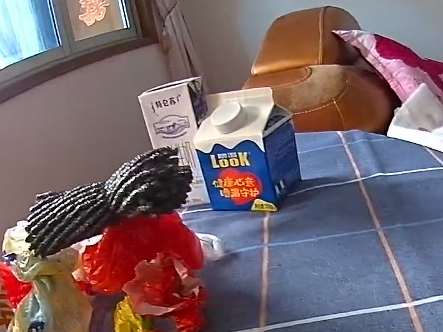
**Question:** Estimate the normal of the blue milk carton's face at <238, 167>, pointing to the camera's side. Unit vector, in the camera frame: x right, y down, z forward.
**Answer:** [-0.48, 0.36, -0.80]

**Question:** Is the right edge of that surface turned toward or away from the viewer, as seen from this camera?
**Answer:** Toward

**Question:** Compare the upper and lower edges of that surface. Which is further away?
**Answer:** Lower

